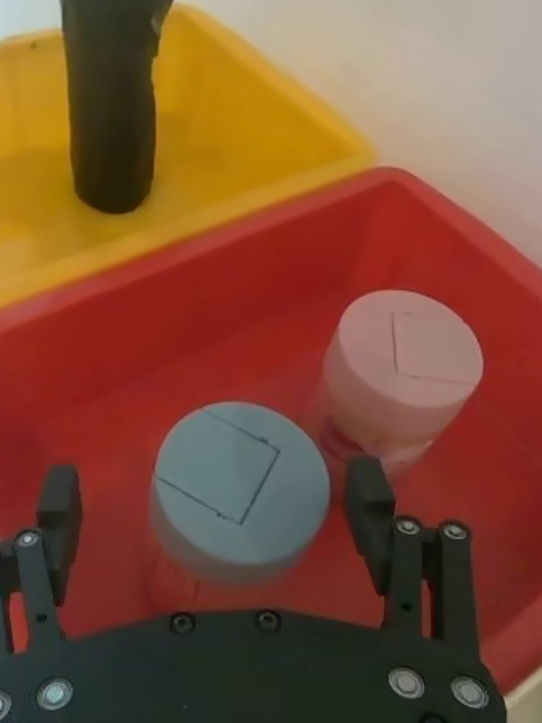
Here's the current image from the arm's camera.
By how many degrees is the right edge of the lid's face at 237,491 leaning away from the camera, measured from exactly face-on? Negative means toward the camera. 8
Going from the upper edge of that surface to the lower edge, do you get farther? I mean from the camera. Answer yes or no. No.
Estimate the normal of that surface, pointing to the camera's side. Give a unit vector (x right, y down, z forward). x=0.17, y=-0.55, z=-0.82
